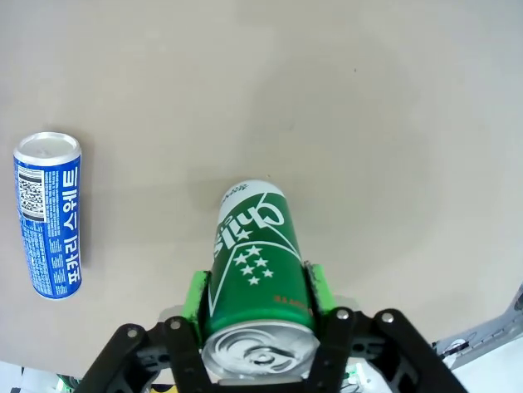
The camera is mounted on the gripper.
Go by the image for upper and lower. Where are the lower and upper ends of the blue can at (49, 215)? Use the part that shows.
(61, 298) and (49, 132)
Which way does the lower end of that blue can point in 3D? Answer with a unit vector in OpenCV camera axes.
x=-0.31, y=0.85, z=0.42
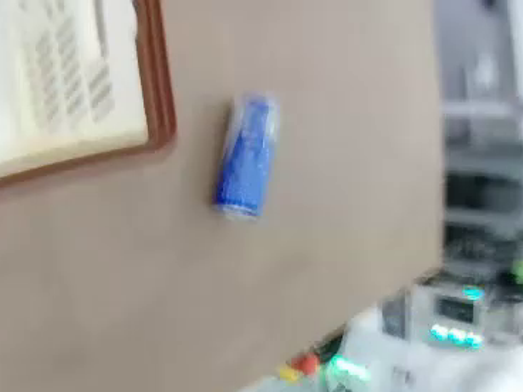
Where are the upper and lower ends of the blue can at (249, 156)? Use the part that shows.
(260, 94) and (238, 217)
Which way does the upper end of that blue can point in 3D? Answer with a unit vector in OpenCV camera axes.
x=0.17, y=-0.97, z=0.18
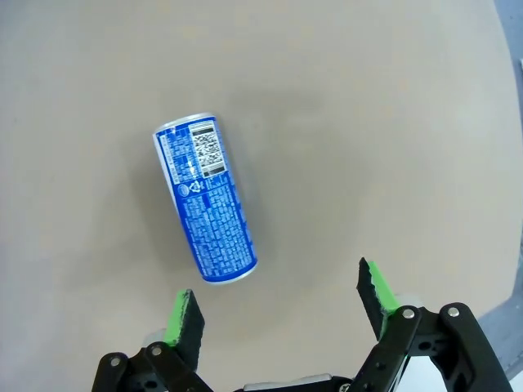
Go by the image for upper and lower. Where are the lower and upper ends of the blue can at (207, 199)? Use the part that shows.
(233, 281) and (184, 117)
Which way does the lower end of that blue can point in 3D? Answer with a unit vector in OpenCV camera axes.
x=0.25, y=0.95, z=0.21
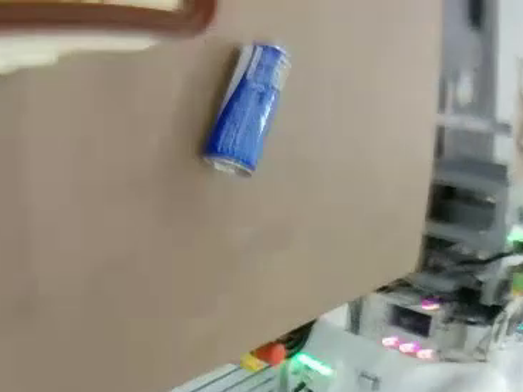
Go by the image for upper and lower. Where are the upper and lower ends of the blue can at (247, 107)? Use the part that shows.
(269, 43) and (226, 171)
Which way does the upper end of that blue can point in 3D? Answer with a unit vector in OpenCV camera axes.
x=0.30, y=-0.94, z=0.15
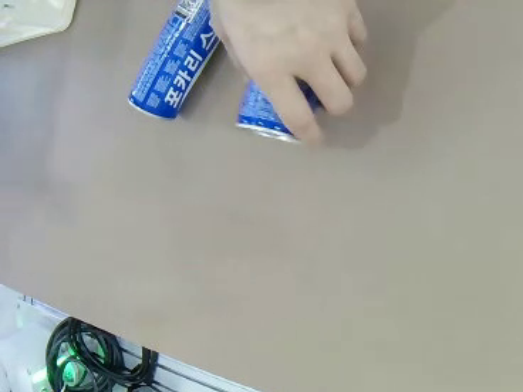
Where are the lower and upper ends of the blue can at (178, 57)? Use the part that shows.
(150, 114) and (210, 2)
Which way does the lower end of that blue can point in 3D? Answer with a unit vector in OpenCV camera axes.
x=-0.45, y=0.81, z=0.37
